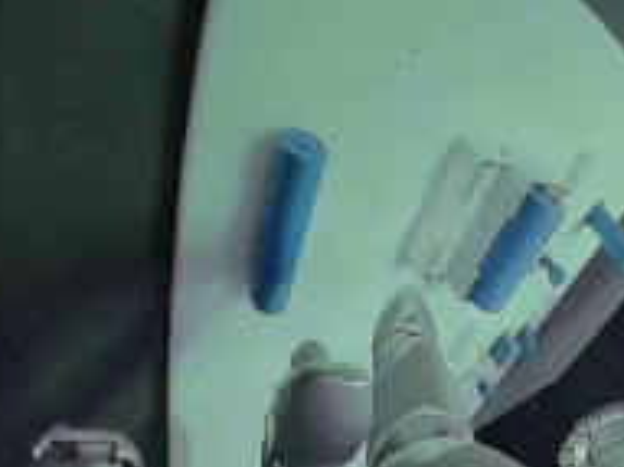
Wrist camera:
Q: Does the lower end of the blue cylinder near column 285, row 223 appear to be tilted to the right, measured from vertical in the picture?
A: No
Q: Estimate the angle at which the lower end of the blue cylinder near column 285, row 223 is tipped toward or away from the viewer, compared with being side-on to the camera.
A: Away by 34°
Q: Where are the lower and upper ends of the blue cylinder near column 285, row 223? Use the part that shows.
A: column 265, row 312 and column 308, row 133
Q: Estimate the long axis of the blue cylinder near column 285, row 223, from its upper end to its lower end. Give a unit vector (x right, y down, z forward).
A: [-0.27, 0.79, 0.54]
